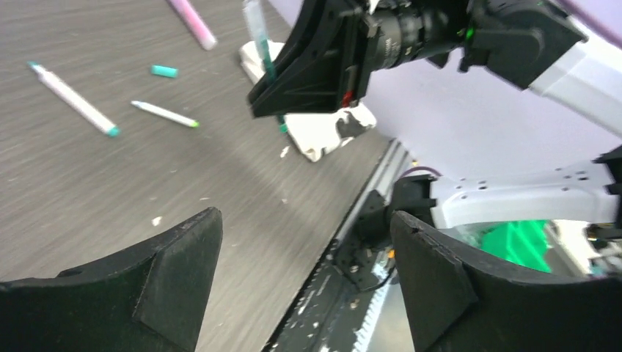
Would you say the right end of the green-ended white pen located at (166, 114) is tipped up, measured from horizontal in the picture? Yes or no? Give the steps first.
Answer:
Ends: right (198, 126); left (131, 101)
Result: no
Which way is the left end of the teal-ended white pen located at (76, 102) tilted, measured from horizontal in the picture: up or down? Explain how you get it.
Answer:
Ends: left (28, 62); right (117, 135)
Result: up
